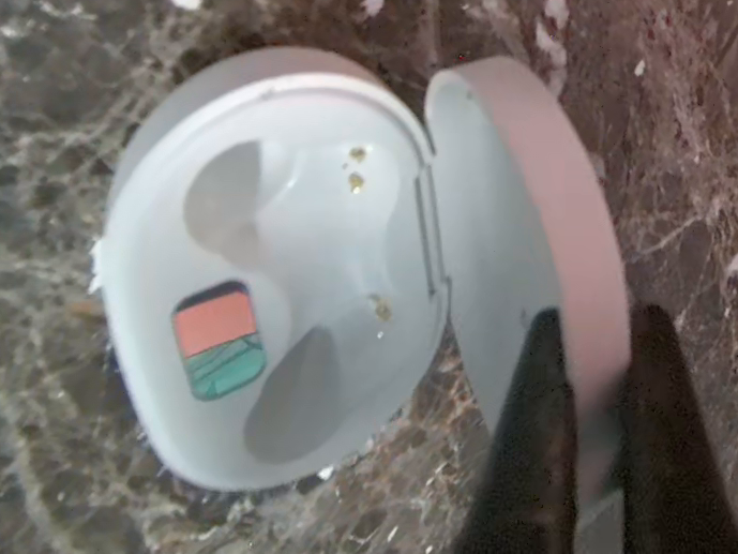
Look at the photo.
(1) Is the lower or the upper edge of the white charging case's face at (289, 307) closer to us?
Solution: Upper.
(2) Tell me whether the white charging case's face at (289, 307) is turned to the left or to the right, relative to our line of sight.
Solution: Right.
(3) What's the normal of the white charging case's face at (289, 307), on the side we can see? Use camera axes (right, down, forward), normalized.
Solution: x=0.34, y=0.55, z=-0.76
